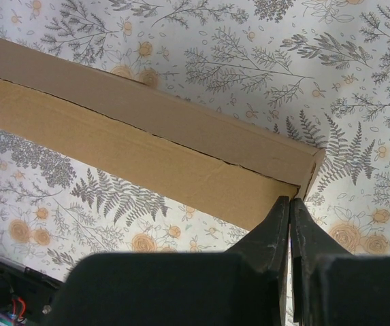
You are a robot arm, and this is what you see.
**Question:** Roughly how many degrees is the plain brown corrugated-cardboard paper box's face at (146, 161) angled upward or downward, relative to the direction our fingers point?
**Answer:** 32° upward

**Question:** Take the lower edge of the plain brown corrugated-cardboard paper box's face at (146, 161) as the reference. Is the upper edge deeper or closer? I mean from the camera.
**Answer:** Closer

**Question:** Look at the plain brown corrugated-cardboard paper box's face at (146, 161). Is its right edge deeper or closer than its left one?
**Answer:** Closer

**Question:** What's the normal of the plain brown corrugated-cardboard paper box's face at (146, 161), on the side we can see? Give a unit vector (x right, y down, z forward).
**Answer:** (-0.50, 0.30, -0.81)

